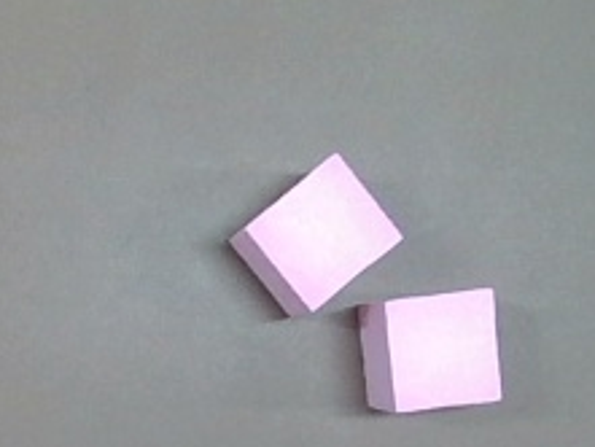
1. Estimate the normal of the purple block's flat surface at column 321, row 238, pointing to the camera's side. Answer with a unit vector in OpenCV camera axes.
[0.18, -0.12, -0.98]
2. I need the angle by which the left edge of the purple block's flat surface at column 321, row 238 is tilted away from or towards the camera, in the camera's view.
12° towards the camera
